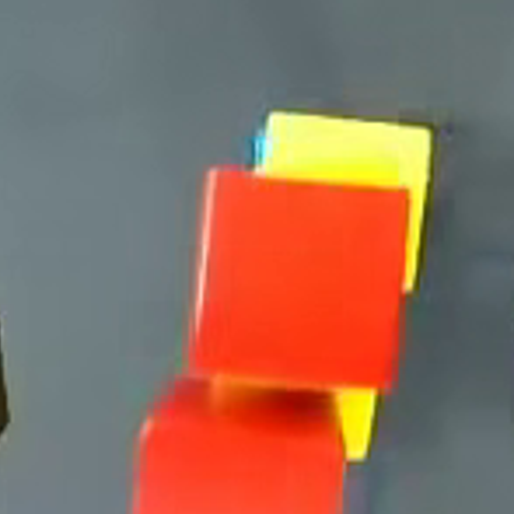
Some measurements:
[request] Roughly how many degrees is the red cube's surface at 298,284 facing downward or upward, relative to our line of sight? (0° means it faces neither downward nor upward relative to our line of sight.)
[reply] 4° down
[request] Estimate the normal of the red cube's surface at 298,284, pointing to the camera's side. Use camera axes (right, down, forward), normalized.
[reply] [-0.06, 0.04, -1.00]
